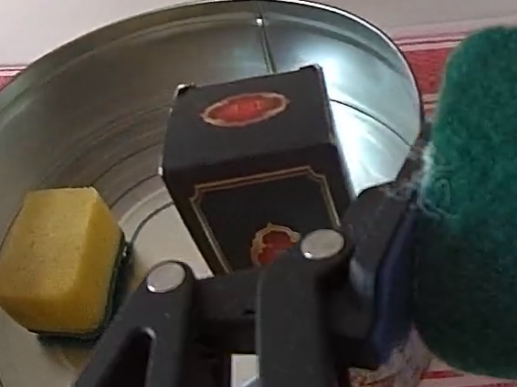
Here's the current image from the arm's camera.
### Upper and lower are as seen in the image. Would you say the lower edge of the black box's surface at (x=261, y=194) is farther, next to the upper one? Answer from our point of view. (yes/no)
Yes

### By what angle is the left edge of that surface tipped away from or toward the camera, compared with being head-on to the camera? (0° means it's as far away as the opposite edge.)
1° away from the camera

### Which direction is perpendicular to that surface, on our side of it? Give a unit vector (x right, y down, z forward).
(-0.02, 0.60, -0.80)

